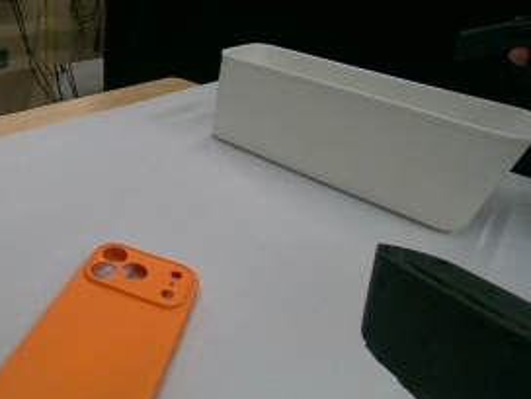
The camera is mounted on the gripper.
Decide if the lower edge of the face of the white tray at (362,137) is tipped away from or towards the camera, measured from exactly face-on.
Away

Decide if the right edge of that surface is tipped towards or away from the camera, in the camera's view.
Towards

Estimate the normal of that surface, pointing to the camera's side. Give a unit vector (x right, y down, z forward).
(-0.47, 0.36, -0.81)

